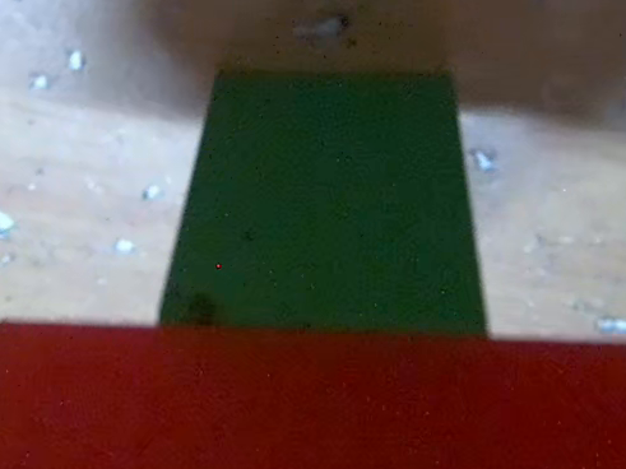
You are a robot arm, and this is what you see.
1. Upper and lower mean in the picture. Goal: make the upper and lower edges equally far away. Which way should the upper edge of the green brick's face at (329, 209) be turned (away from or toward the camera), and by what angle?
Turn it 42° toward the camera
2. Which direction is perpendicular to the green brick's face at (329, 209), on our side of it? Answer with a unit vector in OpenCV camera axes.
[0.00, -0.65, -0.76]
